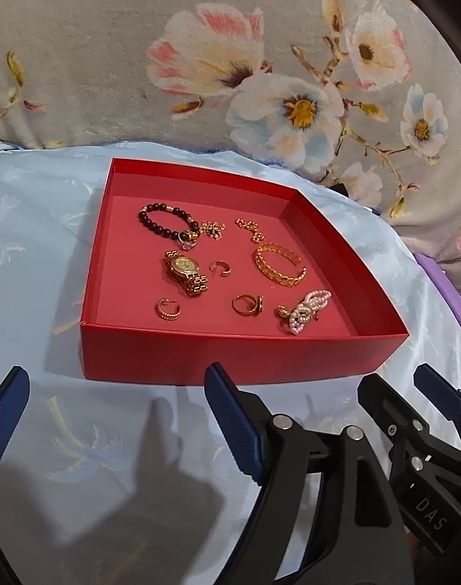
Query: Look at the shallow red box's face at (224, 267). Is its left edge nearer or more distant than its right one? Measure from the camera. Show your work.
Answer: Normal (right, down, forward): (0.34, -0.70, -0.63)
Result: Nearer.
